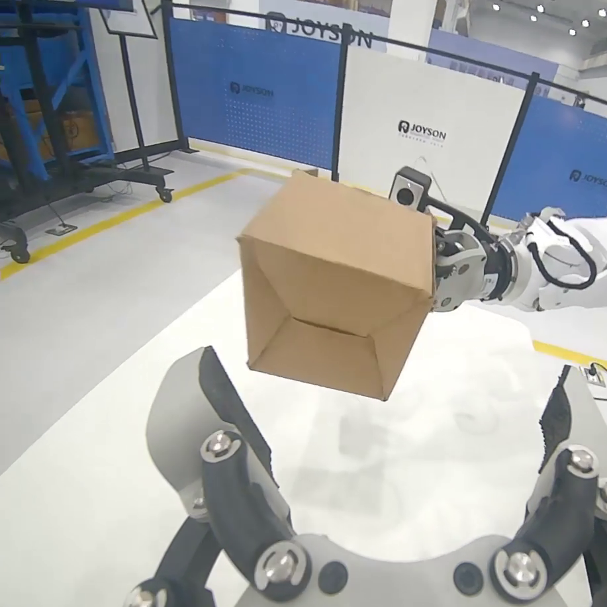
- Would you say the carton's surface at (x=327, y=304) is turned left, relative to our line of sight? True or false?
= True
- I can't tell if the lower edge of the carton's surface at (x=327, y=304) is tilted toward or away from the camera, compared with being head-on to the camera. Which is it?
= Away
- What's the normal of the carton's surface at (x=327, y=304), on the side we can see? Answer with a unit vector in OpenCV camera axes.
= [-0.27, 0.61, -0.74]
